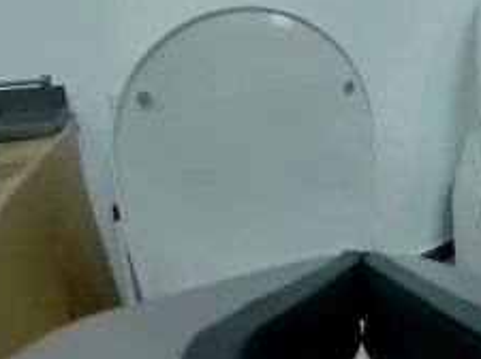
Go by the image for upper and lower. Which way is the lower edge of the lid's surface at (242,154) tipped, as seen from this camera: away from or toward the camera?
Away.
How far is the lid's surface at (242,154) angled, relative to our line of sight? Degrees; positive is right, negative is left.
13
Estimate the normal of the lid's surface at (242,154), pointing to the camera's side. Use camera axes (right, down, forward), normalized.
(0.21, 0.28, -0.94)
